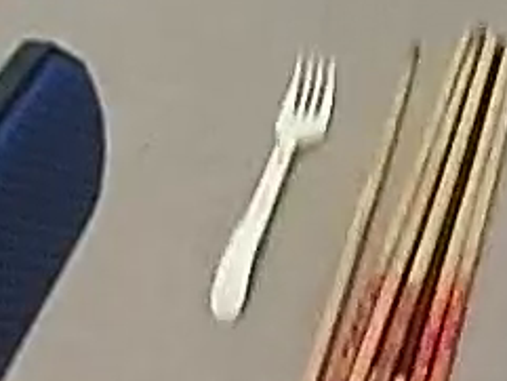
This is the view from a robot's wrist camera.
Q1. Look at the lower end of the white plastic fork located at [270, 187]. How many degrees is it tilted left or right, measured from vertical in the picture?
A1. Left by 24 degrees

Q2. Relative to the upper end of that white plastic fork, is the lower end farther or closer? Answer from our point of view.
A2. Closer

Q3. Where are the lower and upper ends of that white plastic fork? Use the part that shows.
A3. [212, 318] and [330, 56]

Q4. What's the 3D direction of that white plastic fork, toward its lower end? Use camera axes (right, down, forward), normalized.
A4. (-0.33, 0.70, -0.64)

